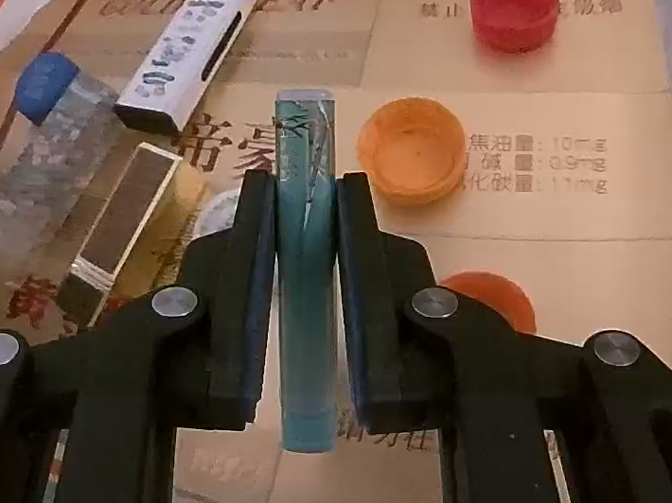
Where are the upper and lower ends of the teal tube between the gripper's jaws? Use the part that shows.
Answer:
307,90 and 308,452
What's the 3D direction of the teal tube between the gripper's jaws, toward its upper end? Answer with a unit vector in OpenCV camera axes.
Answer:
[-0.01, -1.00, -0.02]
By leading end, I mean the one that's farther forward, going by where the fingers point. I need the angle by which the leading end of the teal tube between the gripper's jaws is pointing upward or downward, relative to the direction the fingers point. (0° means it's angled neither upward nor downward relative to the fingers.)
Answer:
Up by 55°.
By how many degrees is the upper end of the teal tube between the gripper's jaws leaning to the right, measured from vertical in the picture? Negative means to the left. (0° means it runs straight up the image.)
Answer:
0
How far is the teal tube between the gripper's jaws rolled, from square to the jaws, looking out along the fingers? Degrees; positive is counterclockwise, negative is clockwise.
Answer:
0
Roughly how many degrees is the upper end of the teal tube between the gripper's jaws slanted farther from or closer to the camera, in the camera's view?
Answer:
Closer by 3°.
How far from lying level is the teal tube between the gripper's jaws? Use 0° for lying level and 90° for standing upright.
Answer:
21°.
